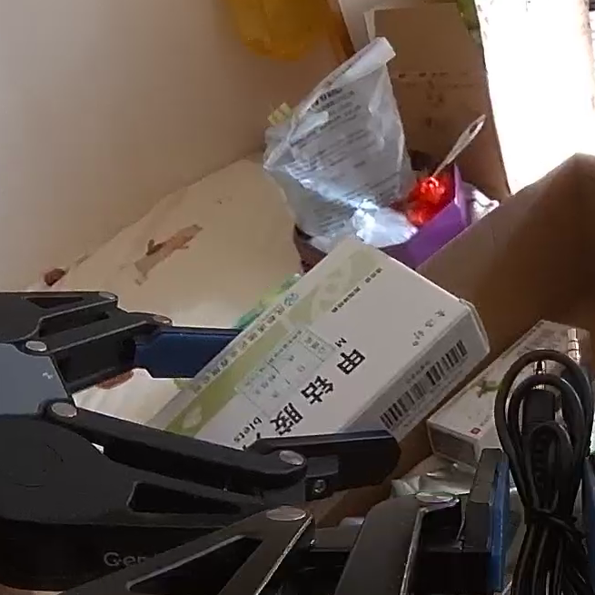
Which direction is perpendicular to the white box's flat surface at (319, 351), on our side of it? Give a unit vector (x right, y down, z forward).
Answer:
x=-0.45, y=-0.64, z=-0.63
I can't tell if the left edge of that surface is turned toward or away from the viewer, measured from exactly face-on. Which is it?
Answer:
away
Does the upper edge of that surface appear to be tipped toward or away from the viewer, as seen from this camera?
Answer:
away
